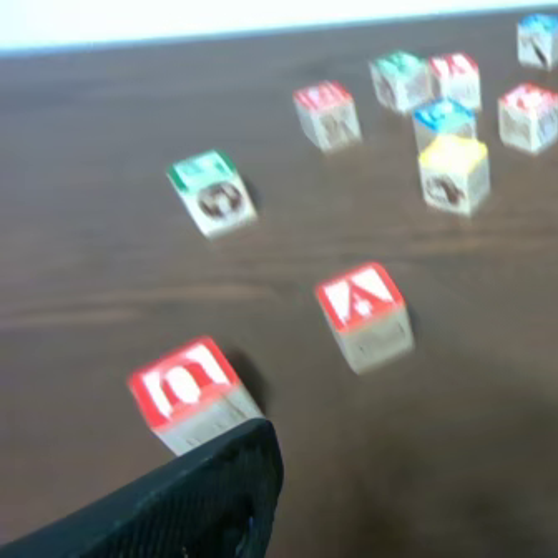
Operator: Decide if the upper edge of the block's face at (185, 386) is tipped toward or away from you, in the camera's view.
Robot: away from me
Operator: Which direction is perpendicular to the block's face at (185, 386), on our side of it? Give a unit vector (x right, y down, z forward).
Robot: (-0.28, -0.69, -0.66)
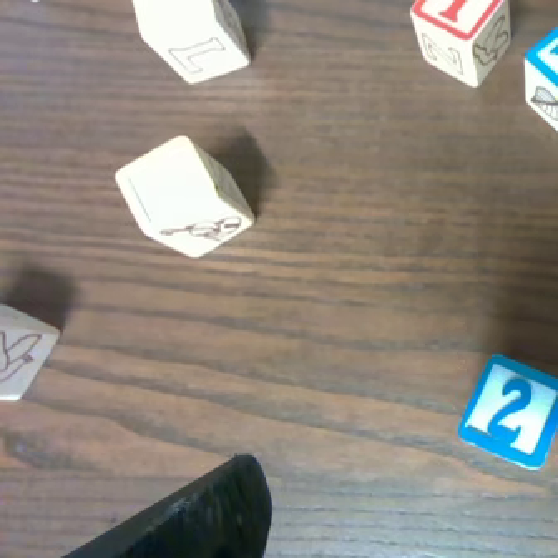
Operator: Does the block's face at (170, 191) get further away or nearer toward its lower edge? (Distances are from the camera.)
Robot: nearer
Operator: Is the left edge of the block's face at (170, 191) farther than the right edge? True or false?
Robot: true
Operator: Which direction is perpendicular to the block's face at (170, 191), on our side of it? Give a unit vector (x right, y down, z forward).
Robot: (-0.39, -0.24, -0.89)
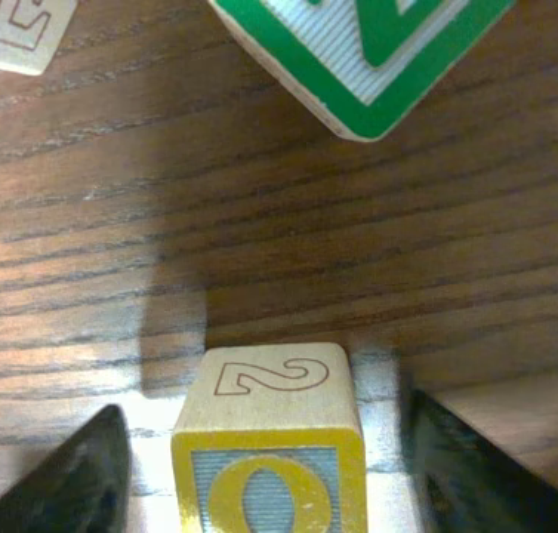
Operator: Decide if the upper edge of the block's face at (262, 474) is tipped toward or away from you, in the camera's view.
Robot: toward me
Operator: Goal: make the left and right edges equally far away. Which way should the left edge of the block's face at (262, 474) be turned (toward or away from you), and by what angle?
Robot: turn it toward me by 6 deg
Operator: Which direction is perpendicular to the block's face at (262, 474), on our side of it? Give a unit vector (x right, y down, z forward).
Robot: (-0.04, 0.24, -0.97)
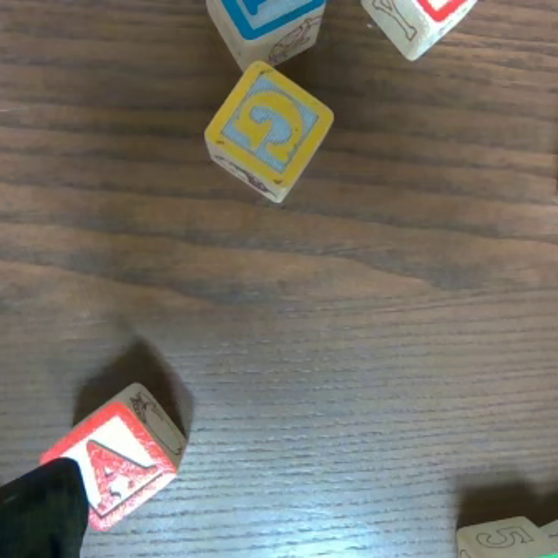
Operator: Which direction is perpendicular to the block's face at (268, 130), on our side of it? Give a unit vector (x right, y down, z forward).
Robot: (0.06, 0.02, -1.00)
